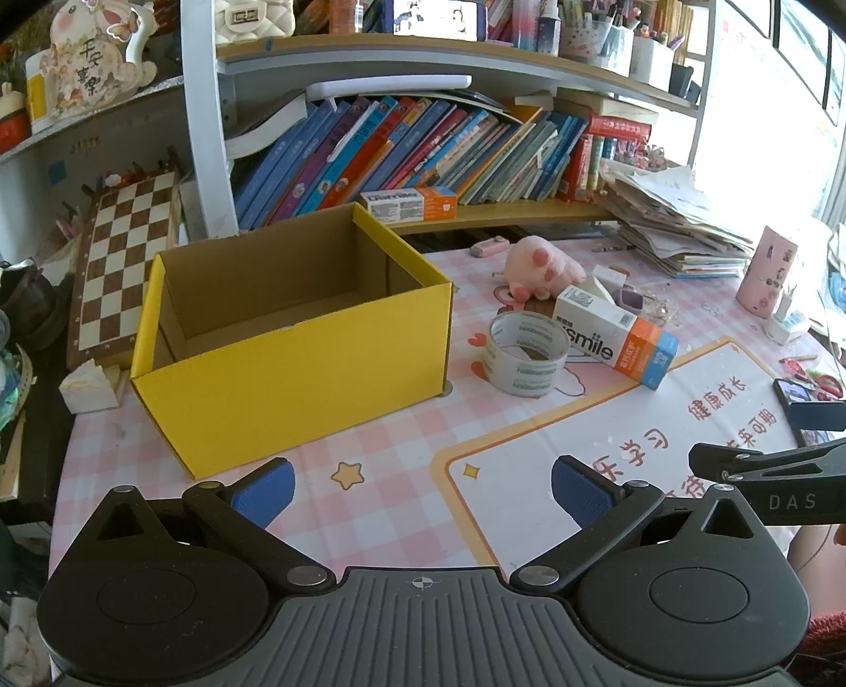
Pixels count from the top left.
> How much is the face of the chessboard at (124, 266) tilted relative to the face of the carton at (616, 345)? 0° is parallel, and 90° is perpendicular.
76 degrees
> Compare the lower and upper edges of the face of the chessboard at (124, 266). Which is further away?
upper
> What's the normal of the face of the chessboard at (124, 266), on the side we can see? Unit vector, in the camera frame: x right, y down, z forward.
x=0.20, y=-0.39, z=-0.90
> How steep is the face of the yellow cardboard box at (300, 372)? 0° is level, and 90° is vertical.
90 degrees
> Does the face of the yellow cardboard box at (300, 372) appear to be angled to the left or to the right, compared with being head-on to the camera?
right
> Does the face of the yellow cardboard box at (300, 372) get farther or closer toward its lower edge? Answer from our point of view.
farther
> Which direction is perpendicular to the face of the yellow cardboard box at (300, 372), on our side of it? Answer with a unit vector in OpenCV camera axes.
x=0.48, y=0.57, z=-0.67
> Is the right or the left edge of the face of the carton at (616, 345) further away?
left
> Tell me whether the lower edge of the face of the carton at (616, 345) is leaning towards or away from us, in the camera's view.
away
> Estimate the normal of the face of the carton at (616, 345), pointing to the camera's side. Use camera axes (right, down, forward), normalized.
x=-0.65, y=0.45, z=-0.61
